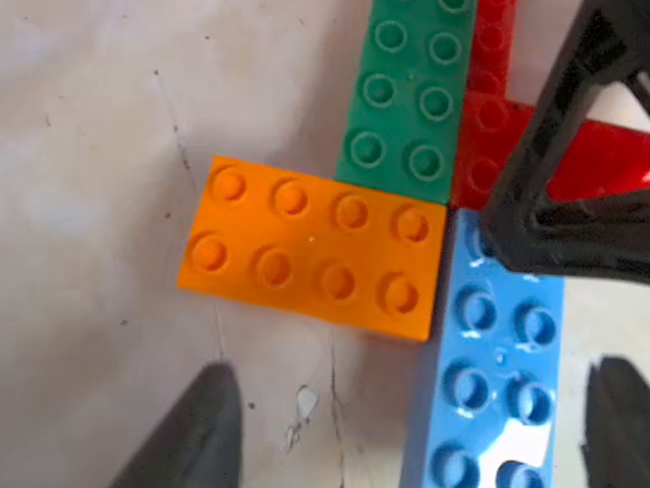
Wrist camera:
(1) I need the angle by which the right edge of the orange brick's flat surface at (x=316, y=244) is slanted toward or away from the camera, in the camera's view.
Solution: Toward by 5 degrees
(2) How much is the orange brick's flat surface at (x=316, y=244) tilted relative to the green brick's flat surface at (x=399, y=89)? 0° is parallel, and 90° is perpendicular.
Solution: 1 degree
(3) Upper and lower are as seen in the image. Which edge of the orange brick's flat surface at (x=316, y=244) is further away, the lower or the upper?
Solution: Upper
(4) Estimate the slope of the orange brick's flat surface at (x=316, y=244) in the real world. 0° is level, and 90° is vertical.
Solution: 2 degrees
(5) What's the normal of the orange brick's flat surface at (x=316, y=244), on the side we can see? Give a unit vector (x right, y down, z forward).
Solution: x=-0.08, y=-0.17, z=-0.98
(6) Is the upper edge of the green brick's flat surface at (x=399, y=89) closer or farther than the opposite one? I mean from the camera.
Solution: Farther
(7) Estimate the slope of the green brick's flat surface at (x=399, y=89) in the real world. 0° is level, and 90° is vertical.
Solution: 3 degrees
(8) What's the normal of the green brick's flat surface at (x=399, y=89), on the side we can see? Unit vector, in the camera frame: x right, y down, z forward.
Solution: x=-0.09, y=-0.16, z=-0.98
